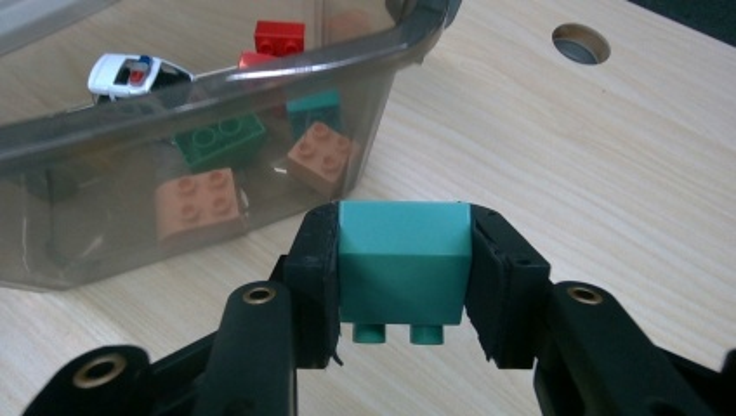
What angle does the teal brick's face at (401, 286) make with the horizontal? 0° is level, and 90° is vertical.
47°.
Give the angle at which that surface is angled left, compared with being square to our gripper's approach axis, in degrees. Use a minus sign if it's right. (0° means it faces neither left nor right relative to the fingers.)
3
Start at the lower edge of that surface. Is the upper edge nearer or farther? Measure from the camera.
Nearer.
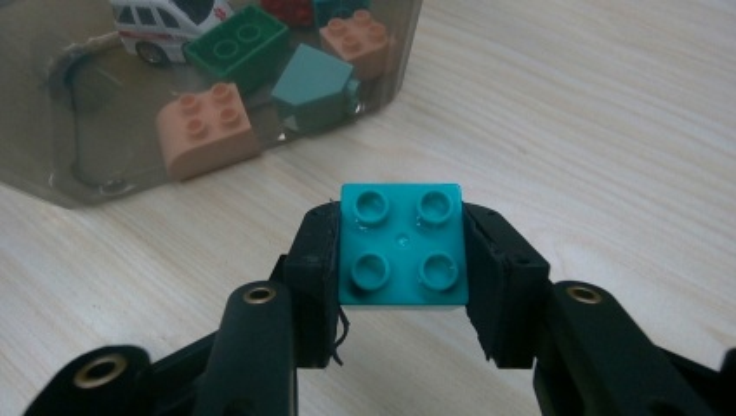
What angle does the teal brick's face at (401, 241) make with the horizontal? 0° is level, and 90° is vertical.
4°.
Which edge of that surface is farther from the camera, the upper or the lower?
Upper.
